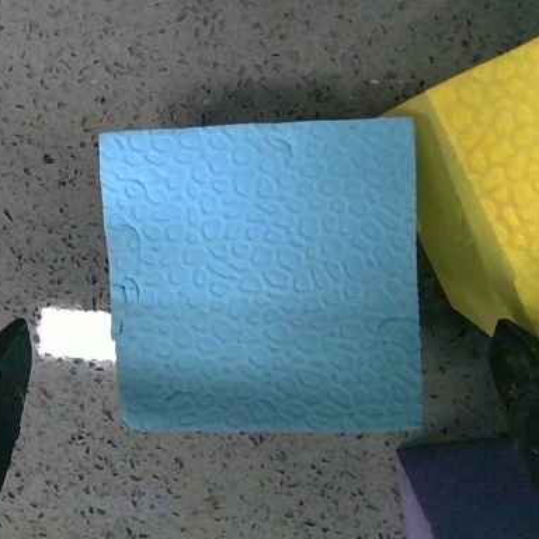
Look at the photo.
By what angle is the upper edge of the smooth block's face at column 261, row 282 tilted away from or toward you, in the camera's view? Toward by 10°
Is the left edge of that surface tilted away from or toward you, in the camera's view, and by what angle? Away by 2°
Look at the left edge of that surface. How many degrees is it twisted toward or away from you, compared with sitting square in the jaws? Away by 8°
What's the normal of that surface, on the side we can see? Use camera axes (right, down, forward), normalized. (-0.01, 0.15, -0.99)
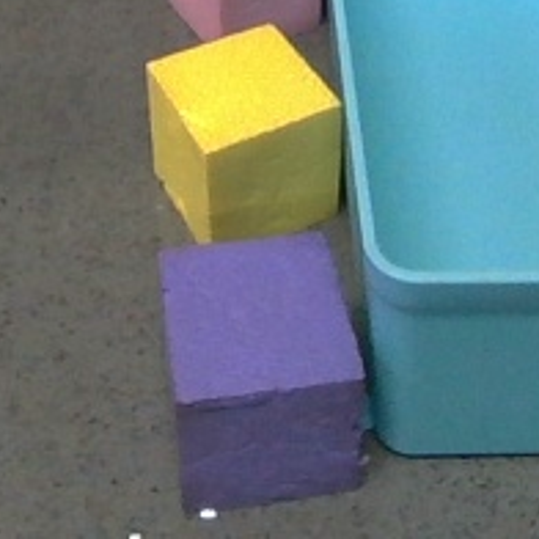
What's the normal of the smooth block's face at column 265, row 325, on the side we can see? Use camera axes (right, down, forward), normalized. (0.02, -0.64, -0.77)
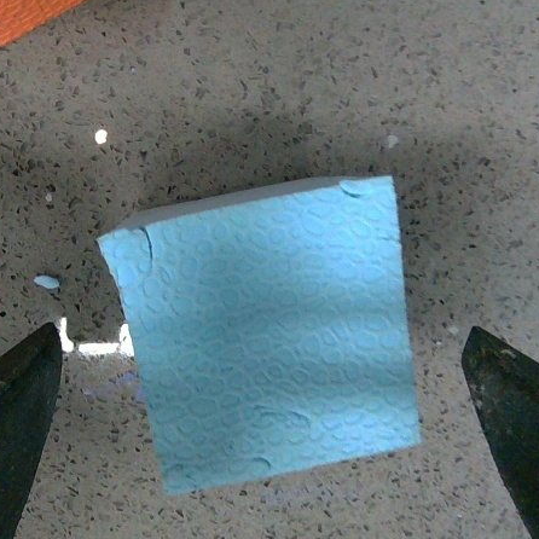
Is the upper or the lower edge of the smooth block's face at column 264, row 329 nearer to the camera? Upper
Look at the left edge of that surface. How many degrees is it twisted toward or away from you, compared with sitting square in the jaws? Toward by 4°
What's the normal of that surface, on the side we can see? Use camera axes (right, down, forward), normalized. (0.19, 0.15, -0.97)
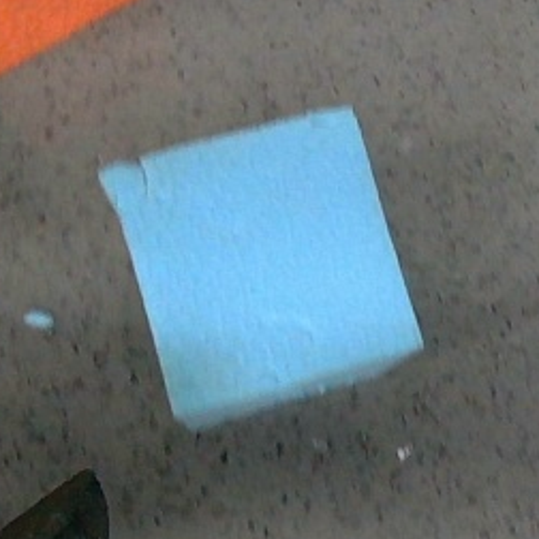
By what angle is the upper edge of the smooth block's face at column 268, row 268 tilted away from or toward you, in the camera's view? Away by 14°
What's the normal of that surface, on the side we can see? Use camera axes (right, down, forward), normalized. (0.04, -0.24, -0.97)
